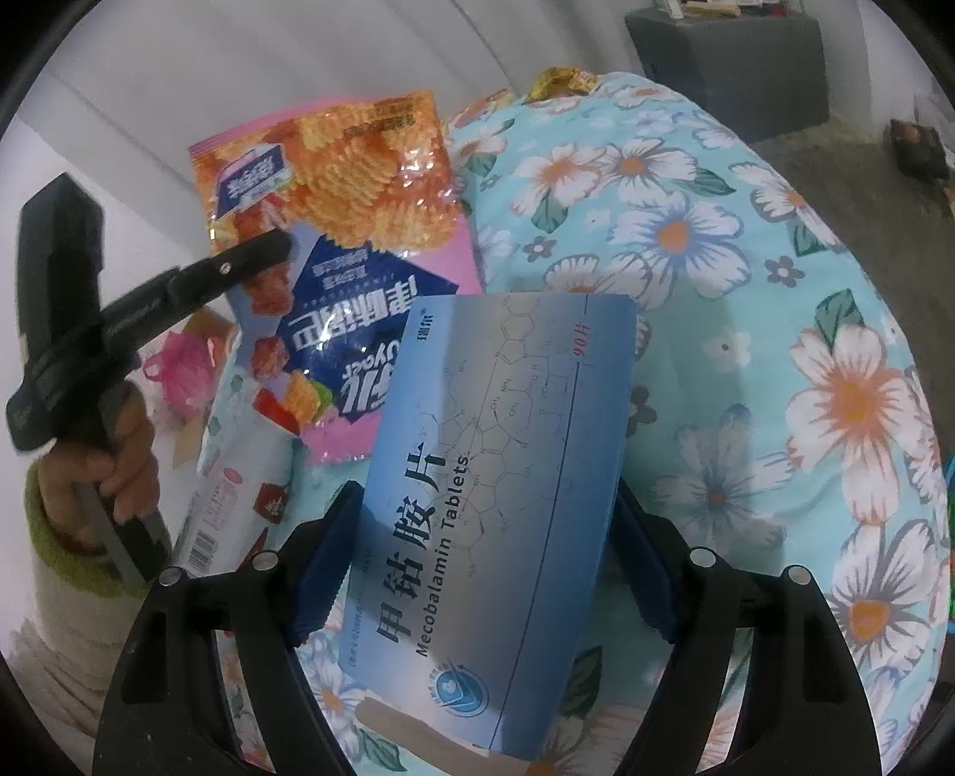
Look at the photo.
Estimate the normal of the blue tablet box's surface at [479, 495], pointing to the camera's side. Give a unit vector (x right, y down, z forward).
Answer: (-0.43, -0.30, -0.85)
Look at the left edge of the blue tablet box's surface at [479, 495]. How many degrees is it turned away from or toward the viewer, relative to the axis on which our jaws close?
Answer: Away by 24°
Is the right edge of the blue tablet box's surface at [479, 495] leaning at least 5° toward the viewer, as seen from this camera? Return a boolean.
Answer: True
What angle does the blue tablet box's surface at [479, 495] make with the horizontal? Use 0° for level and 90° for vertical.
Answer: 8°
